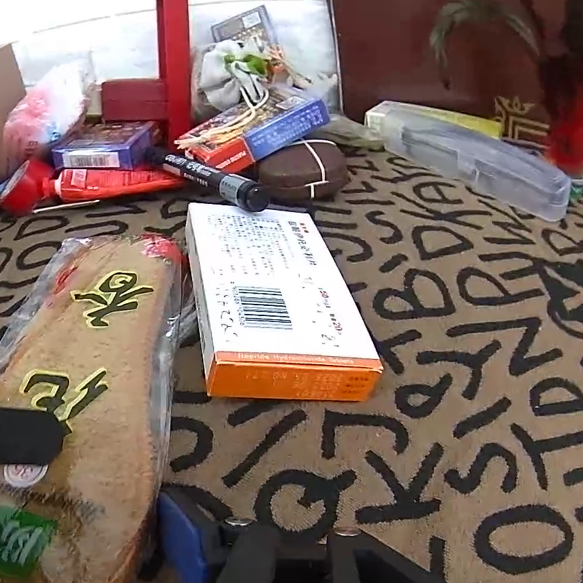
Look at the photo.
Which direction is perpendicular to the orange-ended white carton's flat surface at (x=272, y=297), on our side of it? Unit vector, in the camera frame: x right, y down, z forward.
x=0.16, y=-0.80, z=-0.58
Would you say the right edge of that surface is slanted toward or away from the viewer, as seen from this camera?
away from the viewer
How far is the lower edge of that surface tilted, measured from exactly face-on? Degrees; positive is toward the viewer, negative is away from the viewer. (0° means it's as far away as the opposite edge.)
53
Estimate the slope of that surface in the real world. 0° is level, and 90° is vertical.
8°
